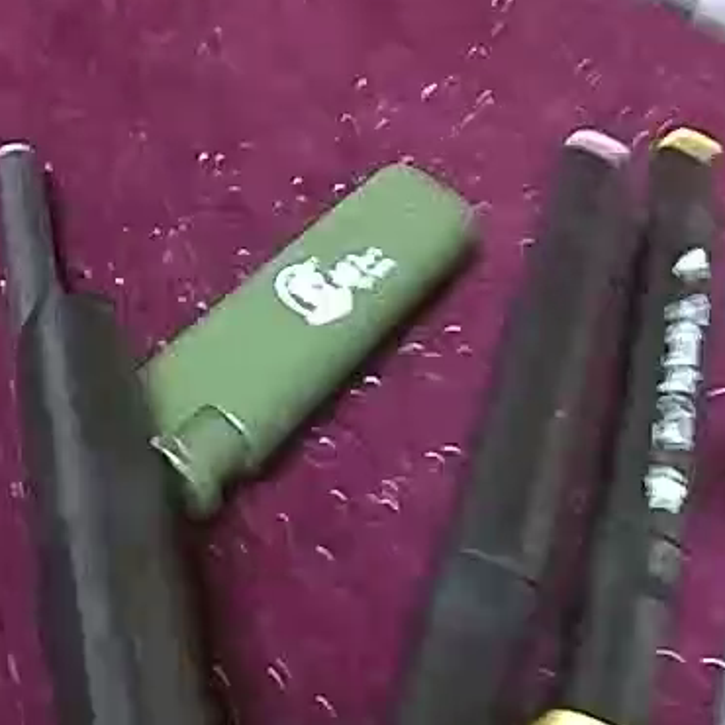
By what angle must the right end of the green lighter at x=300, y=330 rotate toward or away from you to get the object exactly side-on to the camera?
turn it toward me by 43 degrees
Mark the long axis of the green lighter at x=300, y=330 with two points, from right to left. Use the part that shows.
x=452, y=187 and x=150, y=475
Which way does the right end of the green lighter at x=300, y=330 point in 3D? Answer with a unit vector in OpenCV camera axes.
x=0.51, y=-0.54, z=0.67
